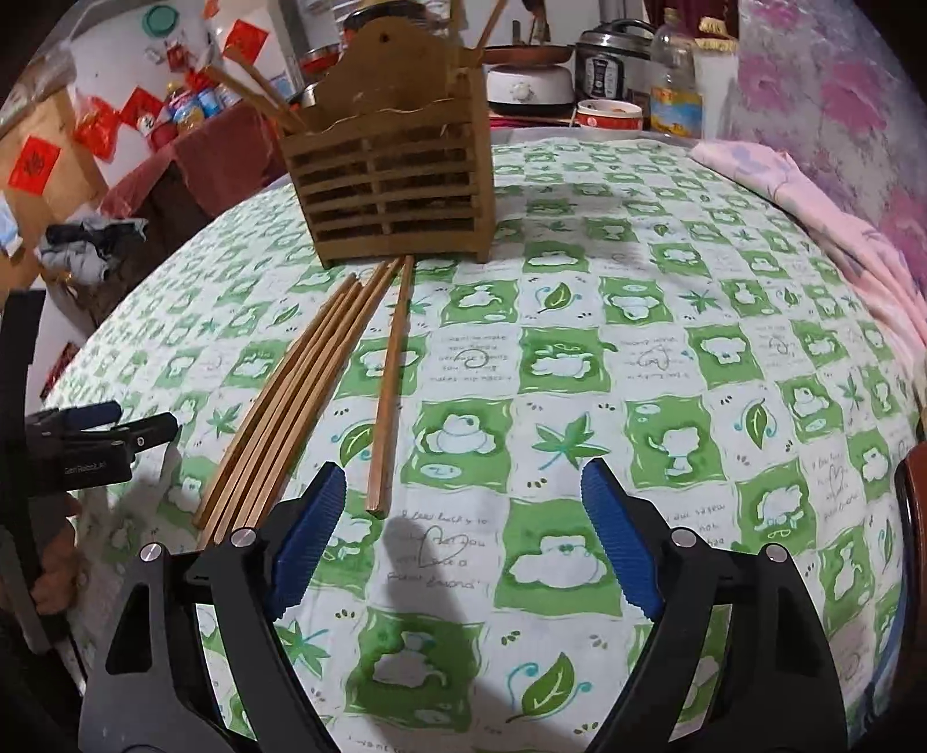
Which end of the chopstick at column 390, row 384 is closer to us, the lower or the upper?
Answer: lower
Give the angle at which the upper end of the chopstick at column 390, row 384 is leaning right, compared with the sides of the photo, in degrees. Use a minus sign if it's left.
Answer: 8
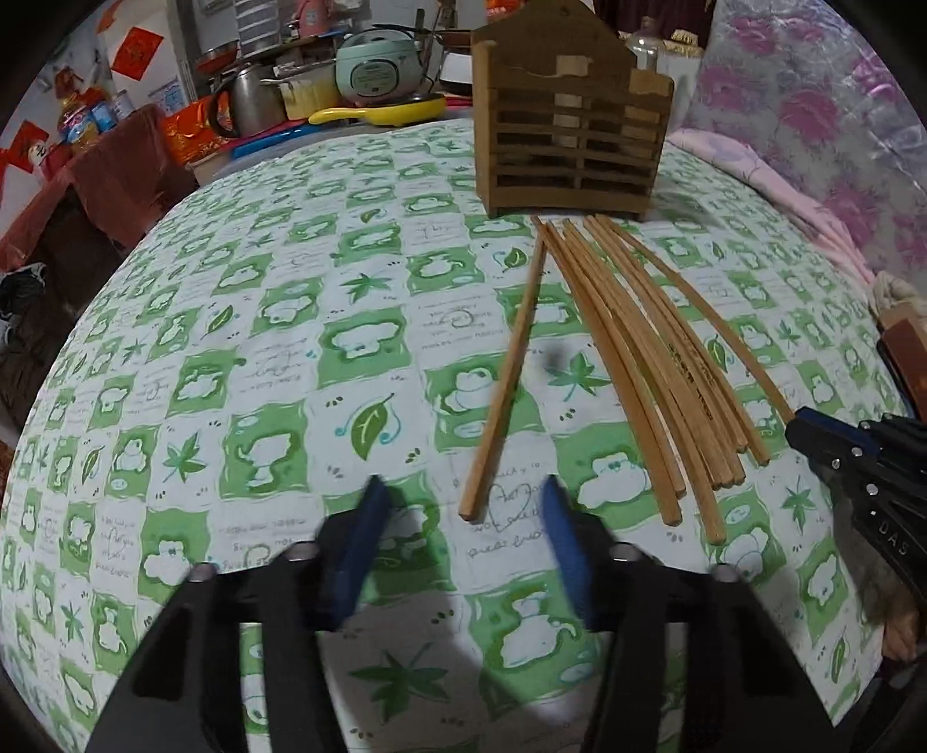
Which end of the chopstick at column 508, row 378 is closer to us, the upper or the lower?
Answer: lower
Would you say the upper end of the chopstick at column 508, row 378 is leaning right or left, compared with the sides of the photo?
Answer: right
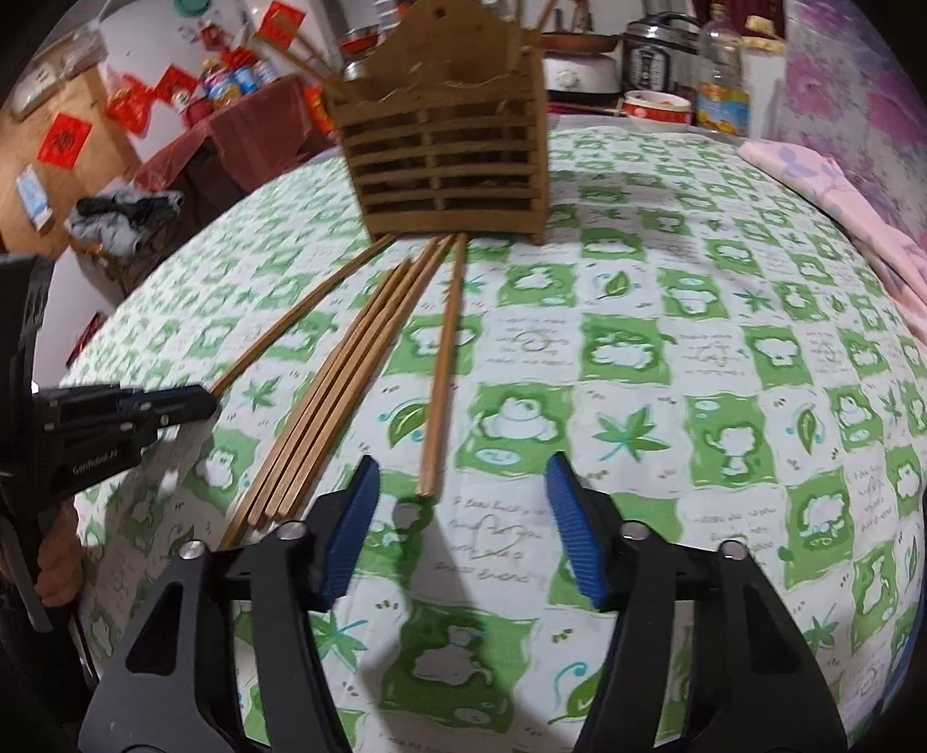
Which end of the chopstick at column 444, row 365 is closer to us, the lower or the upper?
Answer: lower
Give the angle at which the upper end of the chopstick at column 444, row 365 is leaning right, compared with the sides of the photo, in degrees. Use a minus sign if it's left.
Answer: 8
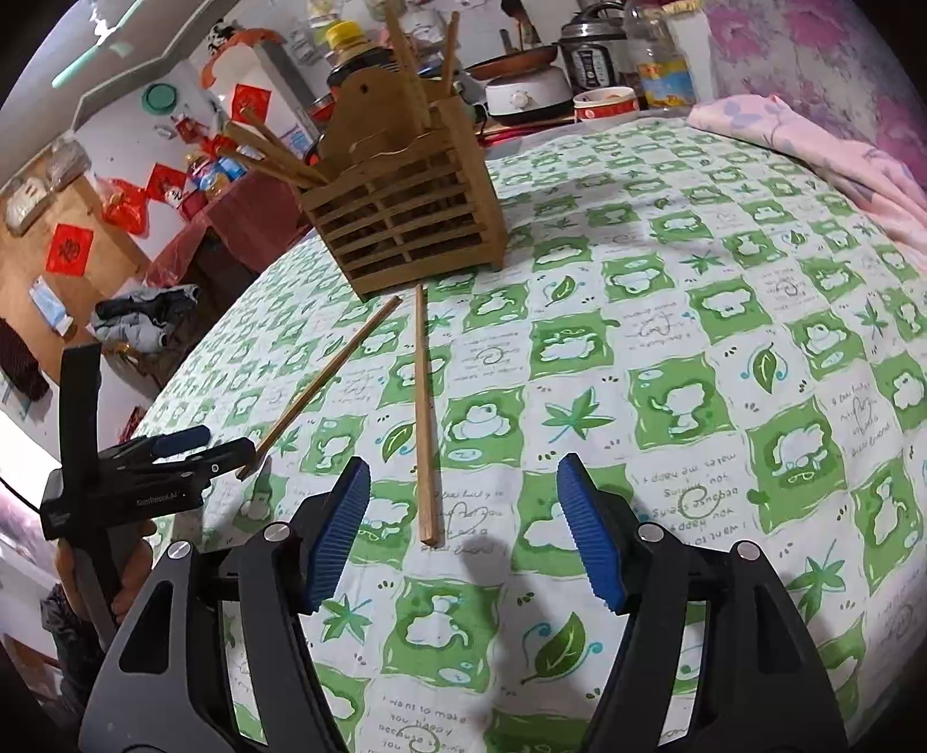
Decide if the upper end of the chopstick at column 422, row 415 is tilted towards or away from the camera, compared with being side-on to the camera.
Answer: away
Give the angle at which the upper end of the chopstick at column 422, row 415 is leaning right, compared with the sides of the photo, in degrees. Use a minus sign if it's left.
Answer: -2
